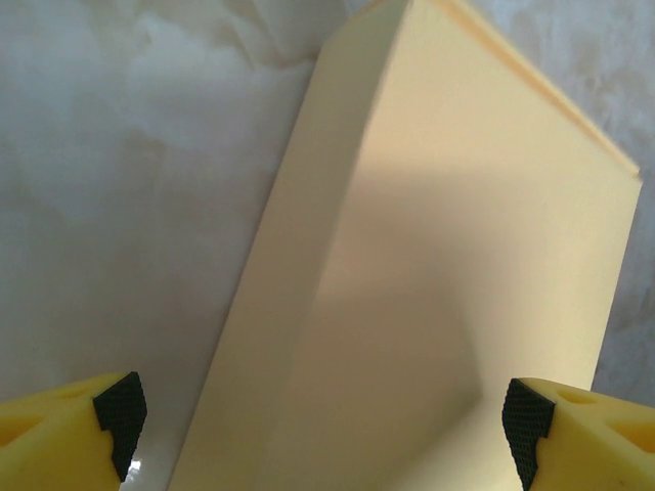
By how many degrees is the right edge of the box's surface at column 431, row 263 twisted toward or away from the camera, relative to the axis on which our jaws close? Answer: Away from the camera by 27°.
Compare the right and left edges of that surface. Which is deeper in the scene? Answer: The right edge.
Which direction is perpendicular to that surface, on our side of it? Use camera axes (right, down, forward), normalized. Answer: (0.46, 0.05, -0.89)
